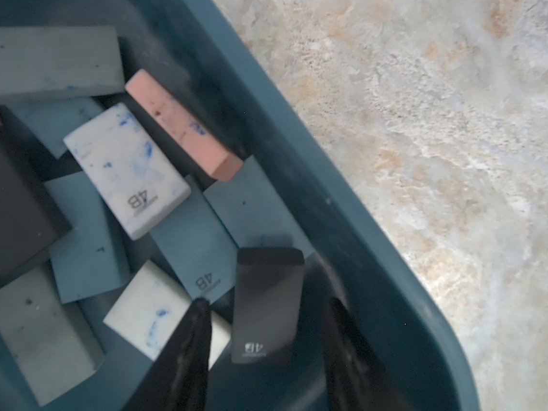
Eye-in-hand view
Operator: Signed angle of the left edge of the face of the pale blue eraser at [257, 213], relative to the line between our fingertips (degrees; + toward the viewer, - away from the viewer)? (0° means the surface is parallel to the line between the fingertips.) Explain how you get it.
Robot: Normal (right, down, forward): x=0.07, y=0.19, z=-0.98
Line between the fingertips: x=1.00, y=-0.01, z=0.01
Result: 3
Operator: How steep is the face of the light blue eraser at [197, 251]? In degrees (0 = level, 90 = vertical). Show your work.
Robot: Normal (right, down, forward): x=0.10, y=0.17, z=-0.98
Up: x=0.08, y=0.20, z=-0.98
Result: 2 degrees
